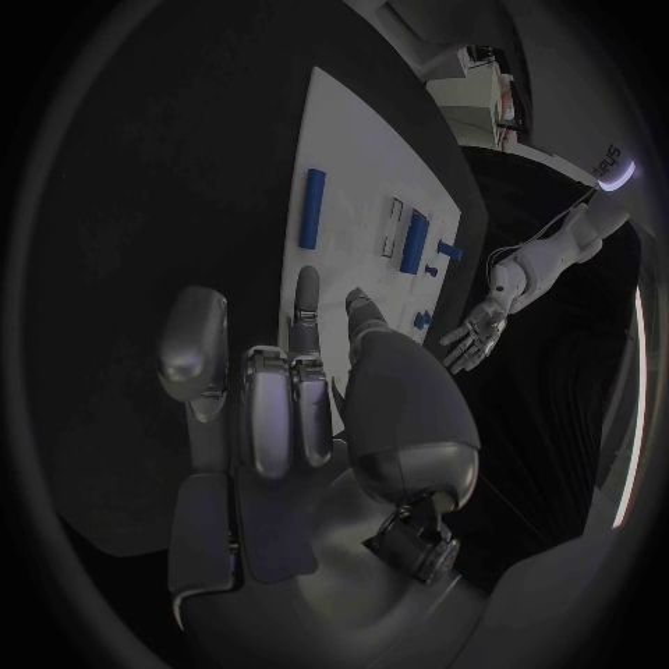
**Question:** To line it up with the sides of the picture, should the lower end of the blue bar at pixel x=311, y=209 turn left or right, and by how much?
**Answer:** Turn it right by 7 deg.

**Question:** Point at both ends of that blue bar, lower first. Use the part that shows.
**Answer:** x=307, y=249 and x=317, y=169

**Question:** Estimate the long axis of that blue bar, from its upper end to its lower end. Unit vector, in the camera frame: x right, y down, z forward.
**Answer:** (-0.17, 0.87, 0.46)

